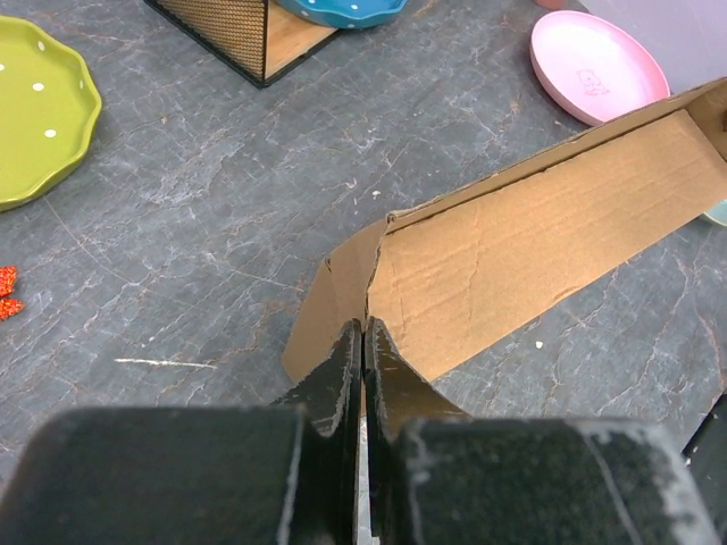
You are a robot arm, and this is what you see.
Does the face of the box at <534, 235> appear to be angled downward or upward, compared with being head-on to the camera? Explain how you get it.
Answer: Normal (right, down, forward): (0.22, -0.39, -0.89)
Result: Up.
